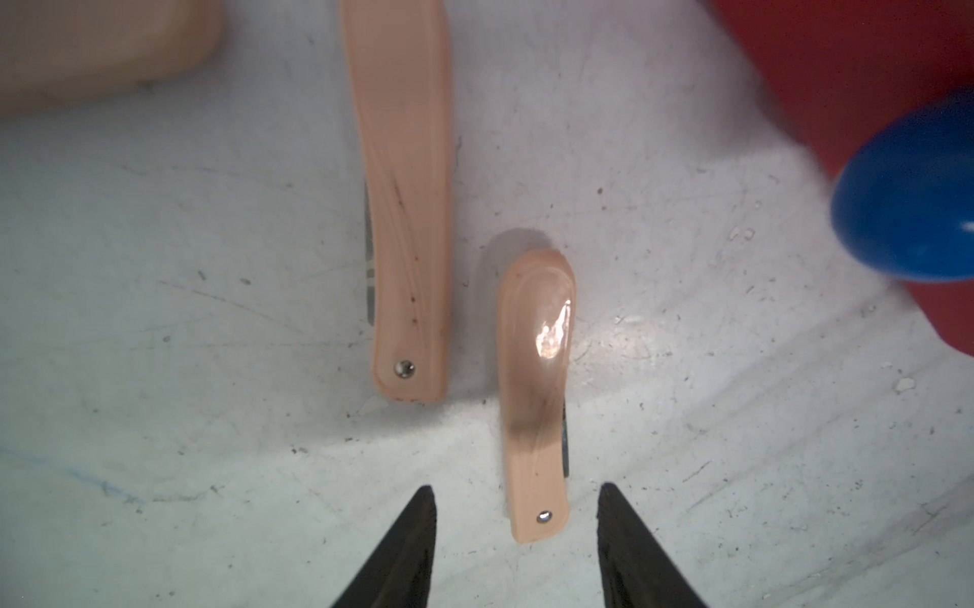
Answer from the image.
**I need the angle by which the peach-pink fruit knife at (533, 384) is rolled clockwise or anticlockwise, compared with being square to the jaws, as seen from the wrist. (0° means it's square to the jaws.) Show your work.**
Ends: upper (529, 248); lower (537, 544)
Axis, lower to upper (right, down, forward): [-0.07, -0.93, -0.37]
Fingers: [0.04, -0.45, 0.89]
Result: 3 deg anticlockwise

